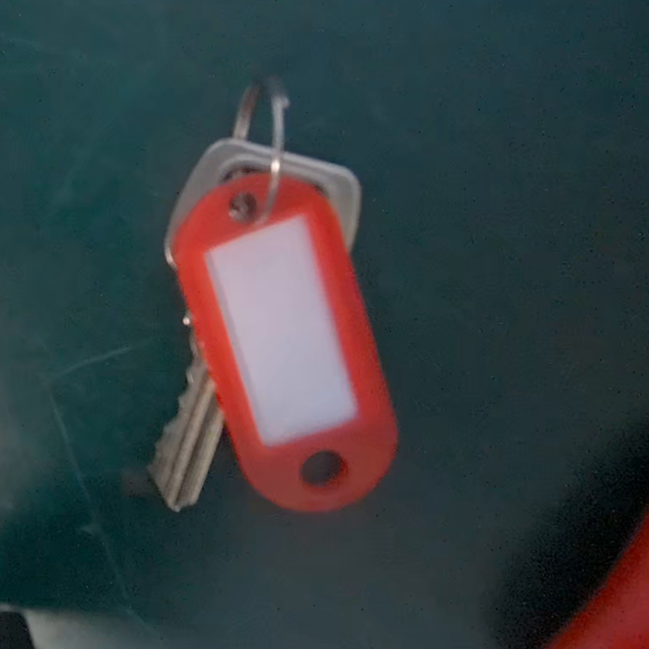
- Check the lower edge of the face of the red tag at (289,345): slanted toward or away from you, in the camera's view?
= Away.
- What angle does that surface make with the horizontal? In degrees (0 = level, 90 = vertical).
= 2°.
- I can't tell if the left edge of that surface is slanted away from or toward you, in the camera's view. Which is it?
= Toward.
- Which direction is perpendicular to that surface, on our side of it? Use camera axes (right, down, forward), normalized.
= x=0.37, y=0.12, z=-0.92
